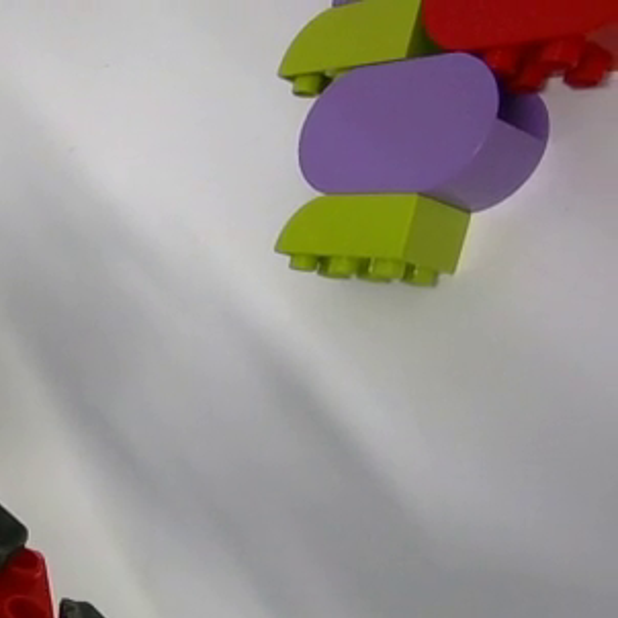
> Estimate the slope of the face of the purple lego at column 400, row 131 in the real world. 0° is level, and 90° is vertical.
1 degree
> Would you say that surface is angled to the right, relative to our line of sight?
no
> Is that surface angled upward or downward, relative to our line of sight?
up
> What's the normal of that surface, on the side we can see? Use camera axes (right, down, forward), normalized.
x=-0.58, y=-0.14, z=-0.80
